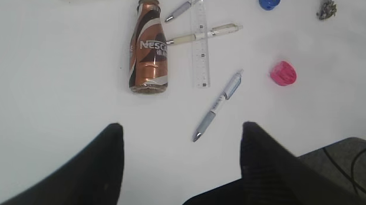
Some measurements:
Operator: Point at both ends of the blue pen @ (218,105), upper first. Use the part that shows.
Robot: (243,70) and (193,140)
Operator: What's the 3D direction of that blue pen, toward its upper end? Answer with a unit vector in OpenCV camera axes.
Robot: [0.59, -0.76, 0.27]
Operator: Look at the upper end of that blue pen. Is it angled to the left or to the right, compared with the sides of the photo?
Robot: Right.
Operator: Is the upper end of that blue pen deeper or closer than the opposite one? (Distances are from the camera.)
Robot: Deeper.
